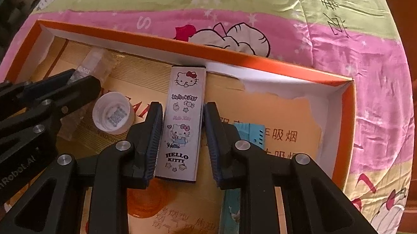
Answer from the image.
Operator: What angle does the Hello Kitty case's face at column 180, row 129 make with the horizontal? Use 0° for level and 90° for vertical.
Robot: 3°
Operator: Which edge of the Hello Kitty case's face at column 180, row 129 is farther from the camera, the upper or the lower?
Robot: upper
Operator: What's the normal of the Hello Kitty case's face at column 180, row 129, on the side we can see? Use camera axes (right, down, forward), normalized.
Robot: x=-0.04, y=-0.27, z=-0.96
